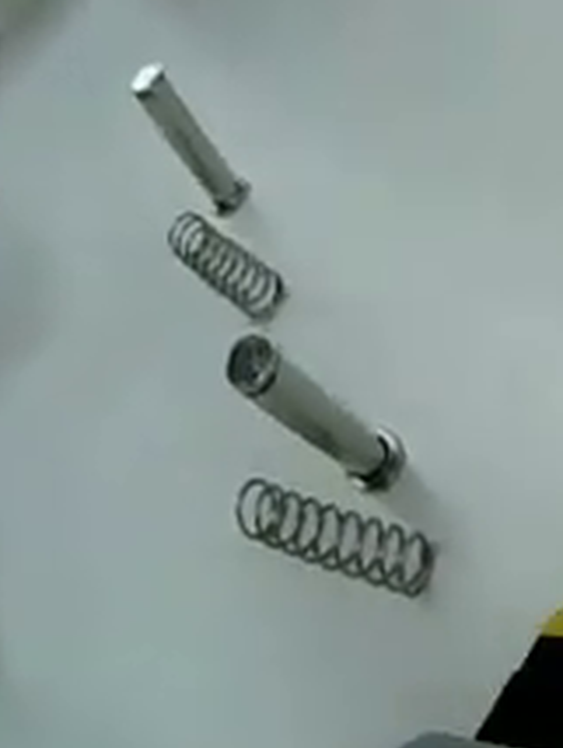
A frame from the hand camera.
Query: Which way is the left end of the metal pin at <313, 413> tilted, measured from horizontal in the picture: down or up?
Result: up
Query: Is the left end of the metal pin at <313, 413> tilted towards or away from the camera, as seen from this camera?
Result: towards
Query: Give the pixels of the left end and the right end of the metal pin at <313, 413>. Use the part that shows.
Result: <232, 348> and <397, 475>
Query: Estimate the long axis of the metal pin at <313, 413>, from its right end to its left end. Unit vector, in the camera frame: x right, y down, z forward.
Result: x=-0.53, y=-0.41, z=-0.75
